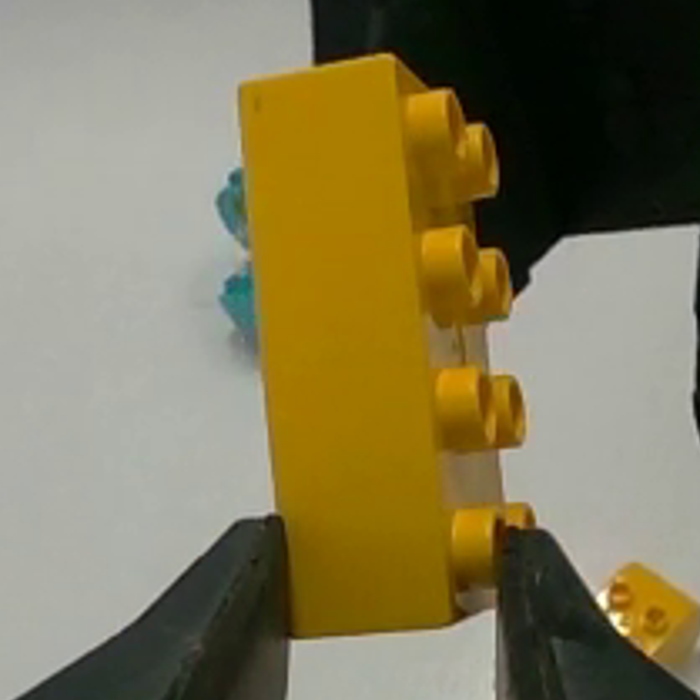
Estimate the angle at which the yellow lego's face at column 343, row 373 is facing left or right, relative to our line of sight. 14° left
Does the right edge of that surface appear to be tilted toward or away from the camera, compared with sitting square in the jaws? Toward the camera
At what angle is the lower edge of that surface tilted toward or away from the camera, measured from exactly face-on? 3° toward the camera
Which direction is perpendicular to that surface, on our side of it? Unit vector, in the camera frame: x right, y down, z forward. (-0.24, -0.06, -0.97)
